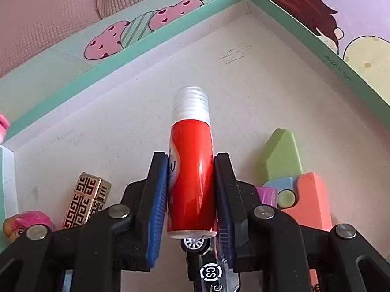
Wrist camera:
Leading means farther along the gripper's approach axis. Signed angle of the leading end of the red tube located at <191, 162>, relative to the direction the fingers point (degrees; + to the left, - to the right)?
0
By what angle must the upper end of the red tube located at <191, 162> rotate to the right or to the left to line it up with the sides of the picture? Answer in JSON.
{"turn": "right", "degrees": 1}
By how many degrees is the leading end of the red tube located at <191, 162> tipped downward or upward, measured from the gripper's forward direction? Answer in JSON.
{"direction": "up", "degrees": 34}
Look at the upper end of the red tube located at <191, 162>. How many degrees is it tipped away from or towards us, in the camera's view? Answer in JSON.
{"direction": "away", "degrees": 28}
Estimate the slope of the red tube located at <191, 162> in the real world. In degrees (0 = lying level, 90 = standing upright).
4 degrees
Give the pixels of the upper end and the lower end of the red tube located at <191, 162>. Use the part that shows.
<190, 86> and <192, 238>
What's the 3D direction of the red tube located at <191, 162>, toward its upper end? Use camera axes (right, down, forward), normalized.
x=-0.02, y=-0.87, z=0.49
